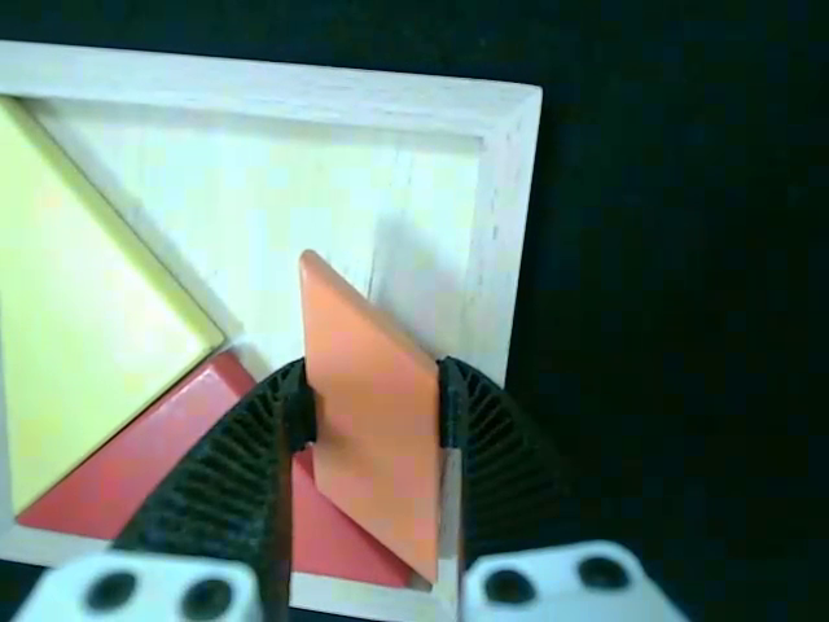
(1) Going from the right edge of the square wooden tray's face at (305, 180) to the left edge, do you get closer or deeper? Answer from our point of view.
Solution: Deeper
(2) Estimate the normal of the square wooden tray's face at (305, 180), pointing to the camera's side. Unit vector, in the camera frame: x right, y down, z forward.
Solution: [-0.11, 0.24, -0.96]
